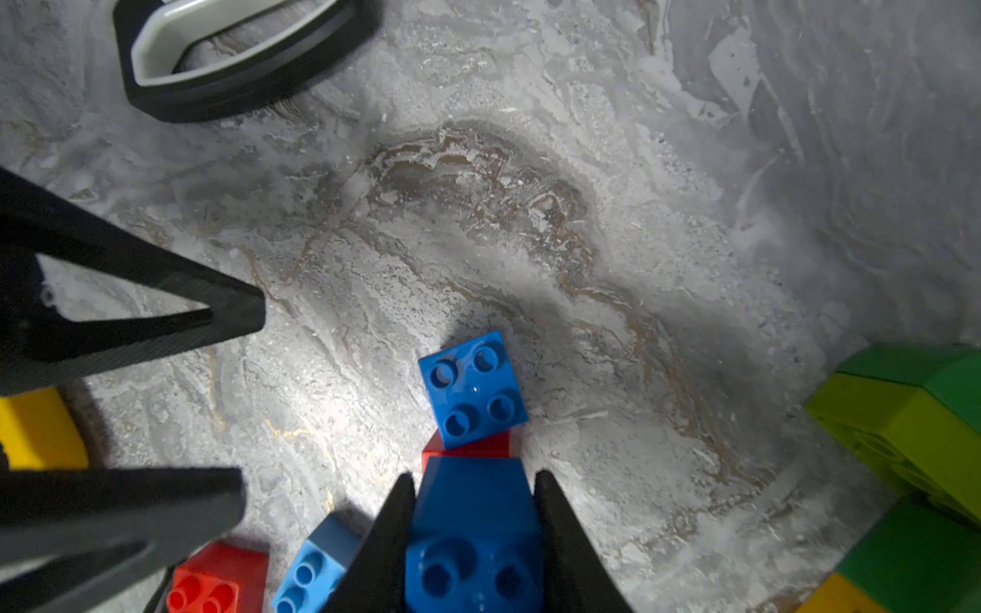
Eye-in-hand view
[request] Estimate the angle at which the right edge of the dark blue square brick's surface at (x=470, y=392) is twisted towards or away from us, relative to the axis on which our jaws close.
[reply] towards us by 4°
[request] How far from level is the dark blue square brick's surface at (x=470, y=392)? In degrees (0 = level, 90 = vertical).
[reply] 2°
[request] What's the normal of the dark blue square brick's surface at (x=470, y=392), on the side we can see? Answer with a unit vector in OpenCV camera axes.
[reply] [-0.03, -0.04, -1.00]
